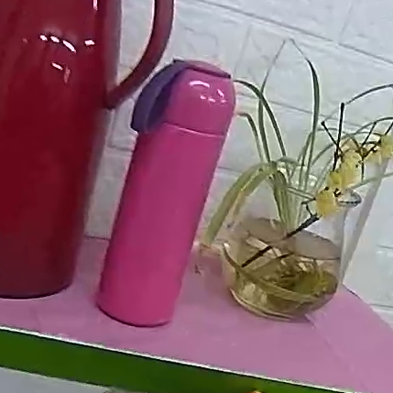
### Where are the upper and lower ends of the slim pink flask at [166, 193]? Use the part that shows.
[203, 63] and [133, 324]

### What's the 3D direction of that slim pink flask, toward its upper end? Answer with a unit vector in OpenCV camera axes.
(0.26, -0.92, -0.28)

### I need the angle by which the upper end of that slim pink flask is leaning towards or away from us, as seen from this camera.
Towards by 17°

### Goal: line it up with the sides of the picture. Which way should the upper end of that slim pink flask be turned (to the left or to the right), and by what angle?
Turn it left by 15°

